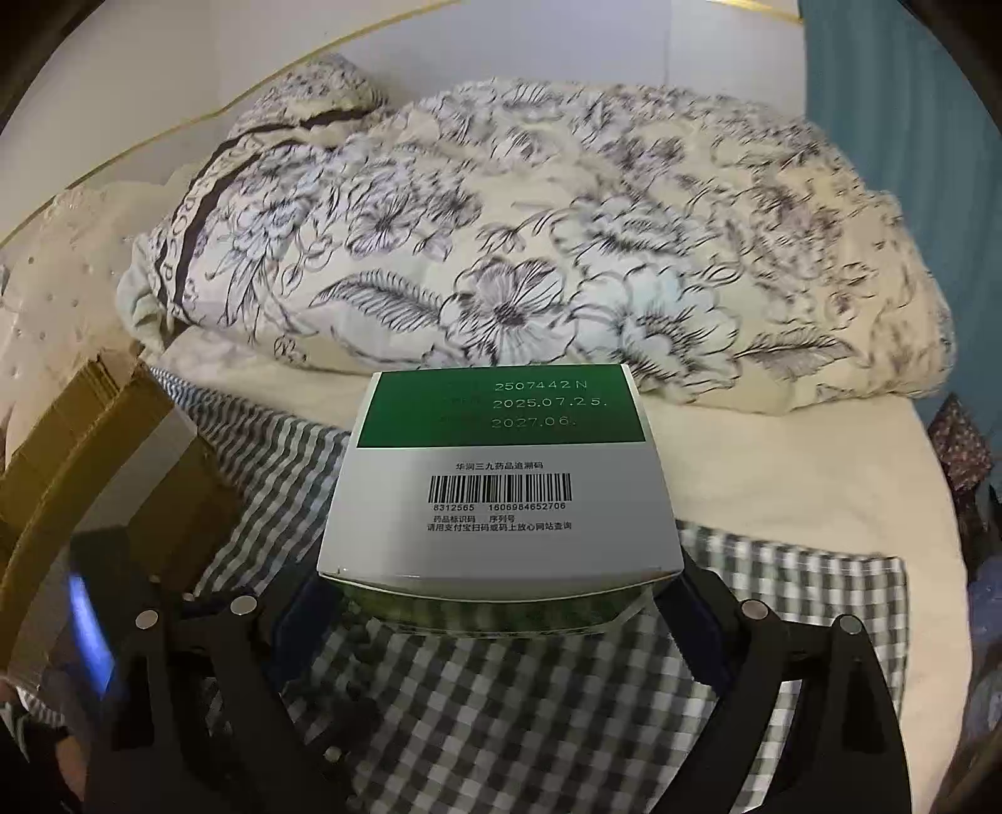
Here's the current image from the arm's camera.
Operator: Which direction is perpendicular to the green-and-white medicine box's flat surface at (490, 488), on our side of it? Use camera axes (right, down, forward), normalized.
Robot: [-0.03, -0.68, -0.73]
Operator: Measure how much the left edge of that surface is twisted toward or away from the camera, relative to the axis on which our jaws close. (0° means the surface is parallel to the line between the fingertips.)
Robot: Away by 2°.
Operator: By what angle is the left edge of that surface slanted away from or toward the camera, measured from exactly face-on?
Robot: Away by 4°.
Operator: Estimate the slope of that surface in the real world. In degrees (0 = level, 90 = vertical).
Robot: 6°.
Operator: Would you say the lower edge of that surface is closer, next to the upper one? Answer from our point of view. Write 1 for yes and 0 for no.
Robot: 1
